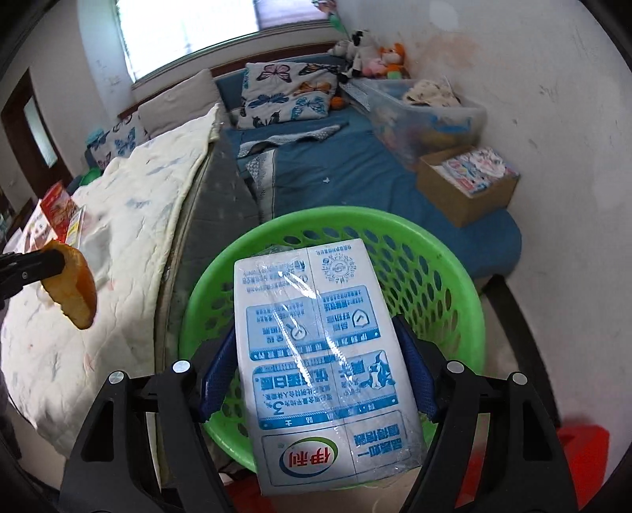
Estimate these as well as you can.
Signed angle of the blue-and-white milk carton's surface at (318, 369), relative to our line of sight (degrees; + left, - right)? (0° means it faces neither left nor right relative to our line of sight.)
2
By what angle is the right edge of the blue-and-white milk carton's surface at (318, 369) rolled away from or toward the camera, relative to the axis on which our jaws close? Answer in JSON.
{"direction": "toward", "degrees": 2}
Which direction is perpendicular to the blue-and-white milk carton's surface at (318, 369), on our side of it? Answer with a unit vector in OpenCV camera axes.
(-0.04, -0.55, -0.84)
